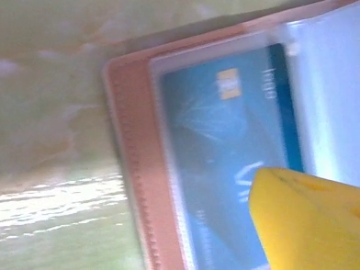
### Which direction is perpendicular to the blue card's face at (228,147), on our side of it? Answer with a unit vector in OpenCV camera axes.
(0.41, 0.25, -0.88)

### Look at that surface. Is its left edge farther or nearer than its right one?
nearer

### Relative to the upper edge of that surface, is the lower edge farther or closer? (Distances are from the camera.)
farther

